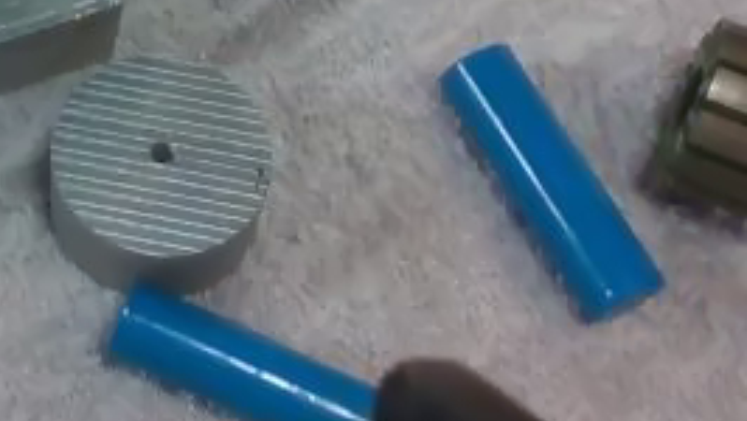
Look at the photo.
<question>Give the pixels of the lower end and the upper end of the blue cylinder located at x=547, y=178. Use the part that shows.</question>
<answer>x=628, y=308 and x=469, y=54</answer>
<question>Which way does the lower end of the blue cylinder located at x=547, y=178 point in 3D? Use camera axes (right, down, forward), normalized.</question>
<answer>(0.45, 0.85, -0.26)</answer>
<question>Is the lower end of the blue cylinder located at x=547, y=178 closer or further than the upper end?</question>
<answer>closer</answer>
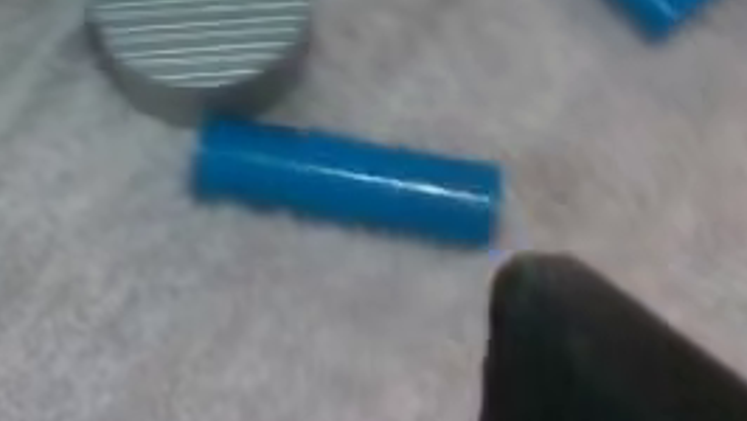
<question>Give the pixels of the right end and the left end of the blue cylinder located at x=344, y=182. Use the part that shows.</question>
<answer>x=499, y=215 and x=195, y=150</answer>
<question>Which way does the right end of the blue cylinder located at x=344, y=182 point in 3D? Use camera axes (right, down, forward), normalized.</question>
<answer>(0.98, 0.19, 0.01)</answer>
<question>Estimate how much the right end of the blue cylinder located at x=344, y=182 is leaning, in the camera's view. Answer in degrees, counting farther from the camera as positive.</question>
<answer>-1</answer>
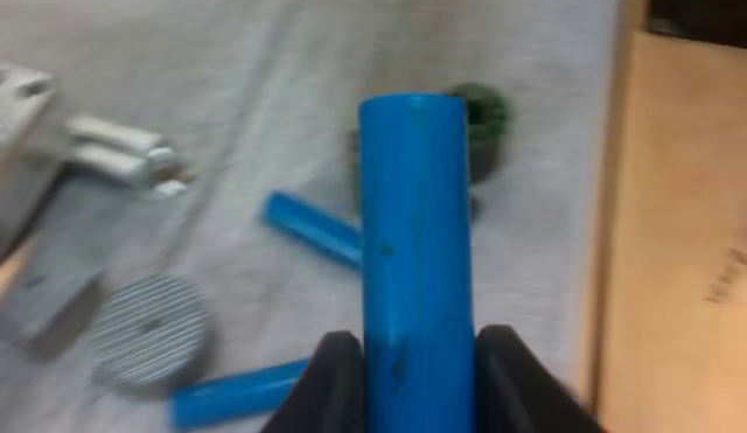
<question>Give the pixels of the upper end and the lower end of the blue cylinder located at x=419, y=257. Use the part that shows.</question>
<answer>x=413, y=94 and x=424, y=432</answer>
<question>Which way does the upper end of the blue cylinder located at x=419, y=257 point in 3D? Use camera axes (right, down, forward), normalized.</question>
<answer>(-0.03, -1.00, 0.03)</answer>
